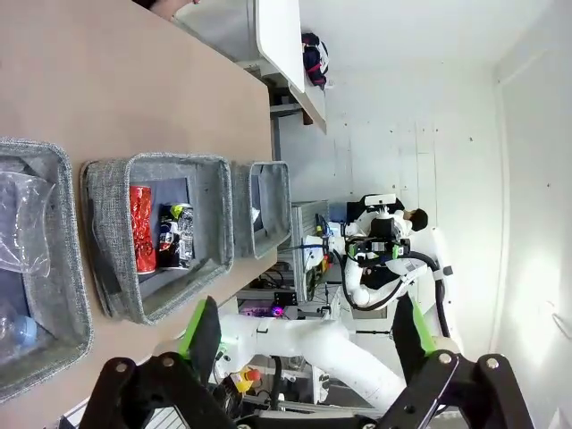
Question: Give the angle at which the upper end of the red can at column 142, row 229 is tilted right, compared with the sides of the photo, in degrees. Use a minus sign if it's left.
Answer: -5

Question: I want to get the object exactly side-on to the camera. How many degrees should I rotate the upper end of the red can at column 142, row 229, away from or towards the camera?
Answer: 0°

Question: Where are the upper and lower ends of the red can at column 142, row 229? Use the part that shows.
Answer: column 139, row 185 and column 147, row 273

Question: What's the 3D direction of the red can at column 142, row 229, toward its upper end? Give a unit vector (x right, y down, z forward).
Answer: [-0.08, -1.00, 0.00]

